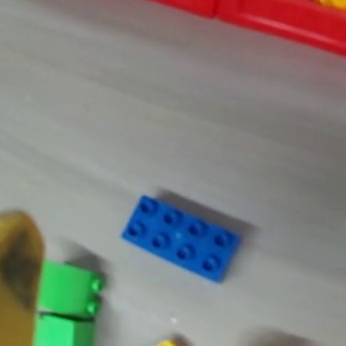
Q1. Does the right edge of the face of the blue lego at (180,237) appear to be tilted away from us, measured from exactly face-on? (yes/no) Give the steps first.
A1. Normal (right, down, forward): x=-0.22, y=-0.33, z=-0.92
Result: no

